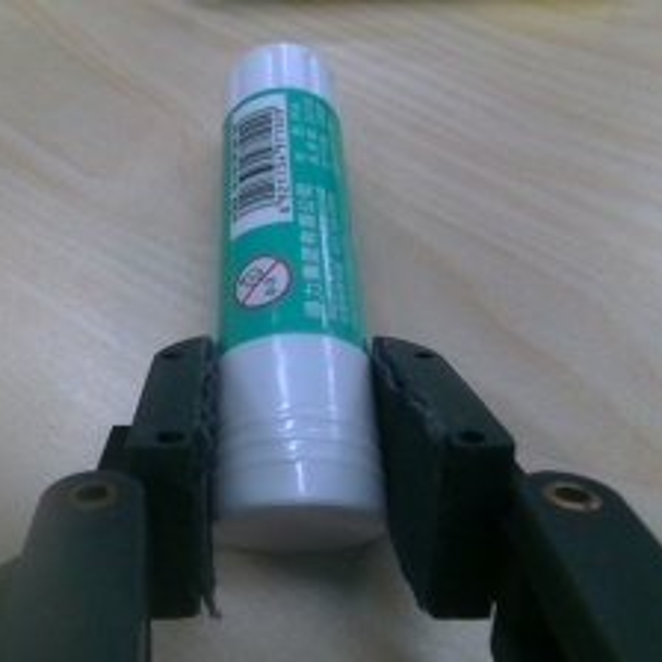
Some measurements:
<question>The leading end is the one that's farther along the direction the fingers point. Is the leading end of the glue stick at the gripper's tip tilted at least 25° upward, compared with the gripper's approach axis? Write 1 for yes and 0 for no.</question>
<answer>1</answer>
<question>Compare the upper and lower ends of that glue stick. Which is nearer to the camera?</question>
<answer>the lower end</answer>
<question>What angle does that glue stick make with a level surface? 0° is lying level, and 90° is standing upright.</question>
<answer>0°</answer>
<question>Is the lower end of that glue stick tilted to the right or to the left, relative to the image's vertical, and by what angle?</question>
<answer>3° to the right</answer>
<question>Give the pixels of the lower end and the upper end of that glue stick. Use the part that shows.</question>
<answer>(302, 550) and (274, 45)</answer>
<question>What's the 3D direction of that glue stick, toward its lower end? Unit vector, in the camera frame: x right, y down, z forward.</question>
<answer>(0.08, 0.85, -0.53)</answer>
